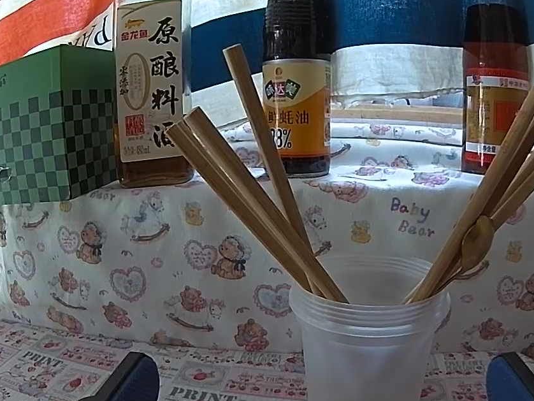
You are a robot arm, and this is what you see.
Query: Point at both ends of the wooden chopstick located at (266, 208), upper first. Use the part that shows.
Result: (191, 112) and (343, 305)
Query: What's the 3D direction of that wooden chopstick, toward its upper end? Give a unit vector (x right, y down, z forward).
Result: (-0.61, -0.78, -0.14)
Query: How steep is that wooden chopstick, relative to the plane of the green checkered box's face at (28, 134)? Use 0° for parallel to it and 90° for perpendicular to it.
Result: 2°
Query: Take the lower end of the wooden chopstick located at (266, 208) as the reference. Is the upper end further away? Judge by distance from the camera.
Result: No
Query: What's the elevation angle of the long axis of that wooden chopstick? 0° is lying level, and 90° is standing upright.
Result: 54°
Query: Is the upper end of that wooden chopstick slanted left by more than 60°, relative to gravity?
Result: No
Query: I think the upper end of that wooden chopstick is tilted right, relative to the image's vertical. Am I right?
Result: No
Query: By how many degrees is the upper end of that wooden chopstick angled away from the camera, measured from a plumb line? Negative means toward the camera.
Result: 0
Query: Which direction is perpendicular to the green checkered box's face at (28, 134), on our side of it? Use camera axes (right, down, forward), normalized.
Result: (-0.16, 0.25, -0.95)
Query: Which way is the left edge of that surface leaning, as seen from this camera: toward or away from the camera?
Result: Away from the camera
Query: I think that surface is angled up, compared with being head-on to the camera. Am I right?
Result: No
